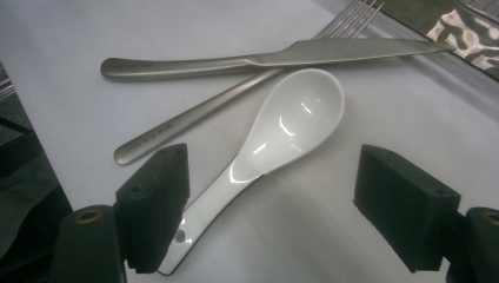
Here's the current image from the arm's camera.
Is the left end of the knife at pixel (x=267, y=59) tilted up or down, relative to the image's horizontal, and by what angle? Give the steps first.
Ends: left (x=103, y=77); right (x=454, y=39)
Result: Down by 6 degrees
